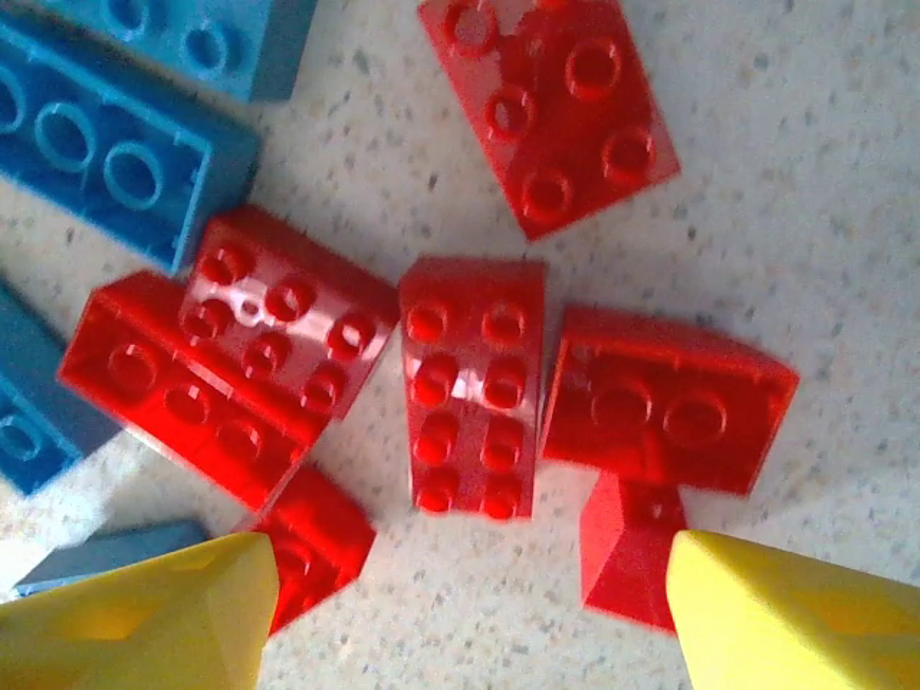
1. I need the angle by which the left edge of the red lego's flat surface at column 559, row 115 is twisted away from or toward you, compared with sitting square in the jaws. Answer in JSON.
{"direction": "away", "degrees": 10}
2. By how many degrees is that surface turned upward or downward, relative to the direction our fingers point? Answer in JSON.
{"direction": "down", "degrees": 1}
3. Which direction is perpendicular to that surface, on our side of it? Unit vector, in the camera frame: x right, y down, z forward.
x=-0.18, y=0.44, z=-0.88
